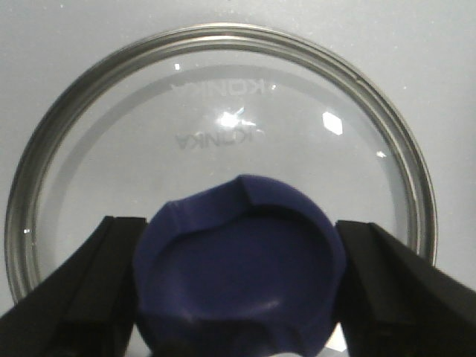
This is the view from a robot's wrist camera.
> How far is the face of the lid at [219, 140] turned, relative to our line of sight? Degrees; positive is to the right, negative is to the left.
-4
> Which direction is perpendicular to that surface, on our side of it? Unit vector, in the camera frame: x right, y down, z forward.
x=-0.01, y=0.09, z=-1.00
